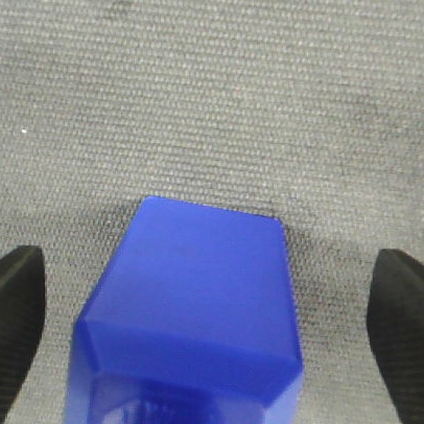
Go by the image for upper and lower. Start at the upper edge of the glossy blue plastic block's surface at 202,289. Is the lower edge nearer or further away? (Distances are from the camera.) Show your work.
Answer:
Normal (right, down, forward): x=0.16, y=-0.91, z=-0.39
Result: Nearer.
